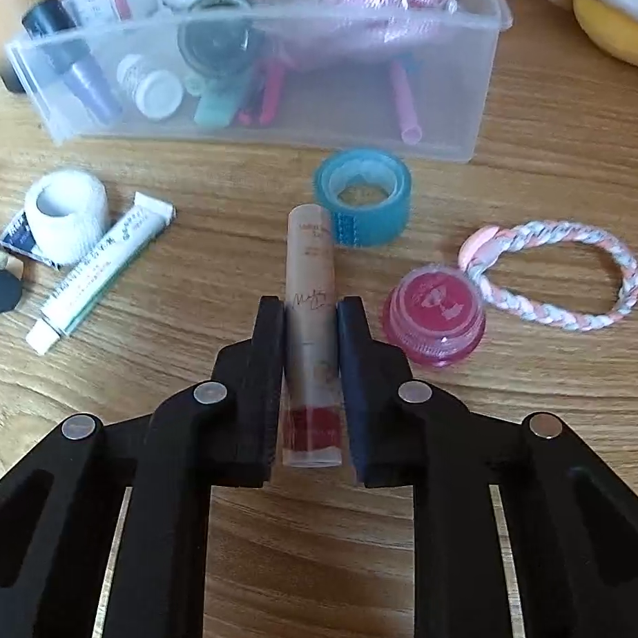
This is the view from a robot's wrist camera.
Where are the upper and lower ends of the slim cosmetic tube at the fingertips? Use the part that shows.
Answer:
(x=307, y=203) and (x=316, y=468)
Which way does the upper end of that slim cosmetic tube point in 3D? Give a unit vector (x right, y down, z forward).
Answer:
x=-0.04, y=-0.89, z=0.45
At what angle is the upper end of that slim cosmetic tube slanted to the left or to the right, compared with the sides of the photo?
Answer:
2 deg left.
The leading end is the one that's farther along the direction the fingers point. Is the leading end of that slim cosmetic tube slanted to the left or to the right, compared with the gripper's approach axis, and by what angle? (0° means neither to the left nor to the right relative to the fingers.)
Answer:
2 deg left.
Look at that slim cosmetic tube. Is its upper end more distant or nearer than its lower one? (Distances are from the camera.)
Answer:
More distant.
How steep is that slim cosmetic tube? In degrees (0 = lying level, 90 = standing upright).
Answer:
1 deg.
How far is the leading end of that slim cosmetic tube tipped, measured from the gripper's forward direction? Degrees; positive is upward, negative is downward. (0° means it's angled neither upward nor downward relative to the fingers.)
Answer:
33
